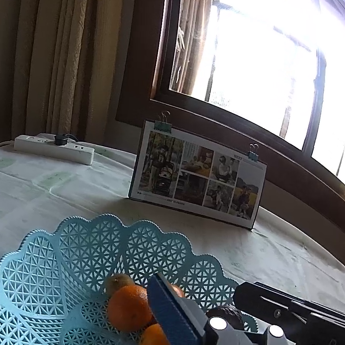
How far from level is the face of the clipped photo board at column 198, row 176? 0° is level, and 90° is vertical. 72°.
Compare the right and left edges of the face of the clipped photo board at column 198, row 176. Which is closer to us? The left edge.
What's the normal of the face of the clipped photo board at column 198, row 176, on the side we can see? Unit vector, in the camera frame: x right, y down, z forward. (0.32, 0.06, -0.95)
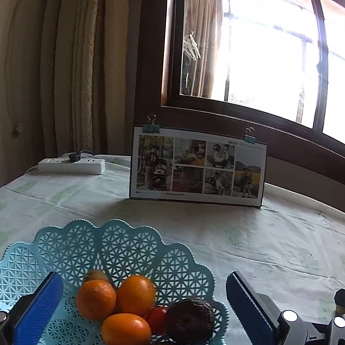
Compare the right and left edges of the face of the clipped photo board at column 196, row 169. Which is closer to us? The left edge.
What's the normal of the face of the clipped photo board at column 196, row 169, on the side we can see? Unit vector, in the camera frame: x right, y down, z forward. (0.15, 0.04, -0.99)
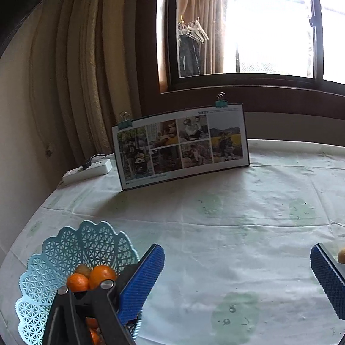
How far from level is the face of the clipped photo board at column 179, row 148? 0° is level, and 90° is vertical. 72°.
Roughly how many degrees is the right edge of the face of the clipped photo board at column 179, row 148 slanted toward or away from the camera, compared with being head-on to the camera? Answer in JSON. {"direction": "toward", "degrees": 1}
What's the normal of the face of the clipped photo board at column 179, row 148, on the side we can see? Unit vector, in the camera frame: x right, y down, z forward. (-0.05, 0.15, -0.99)
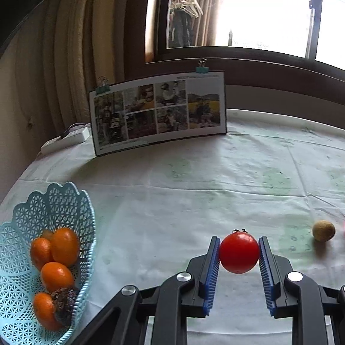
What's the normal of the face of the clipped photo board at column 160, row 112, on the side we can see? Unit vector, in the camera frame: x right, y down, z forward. (0.04, 0.28, -0.96)
